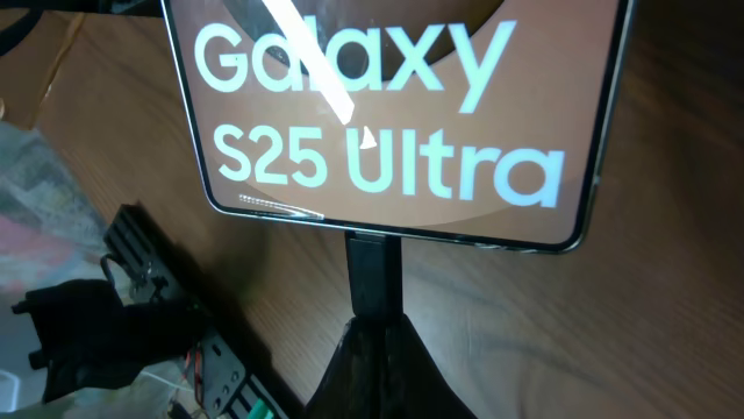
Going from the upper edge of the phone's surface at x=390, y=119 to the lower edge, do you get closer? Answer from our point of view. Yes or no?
No.
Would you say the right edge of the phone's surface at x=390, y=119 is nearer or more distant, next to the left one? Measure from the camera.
Nearer.
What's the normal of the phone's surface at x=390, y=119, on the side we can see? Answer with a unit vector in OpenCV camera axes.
x=-0.29, y=0.37, z=-0.88
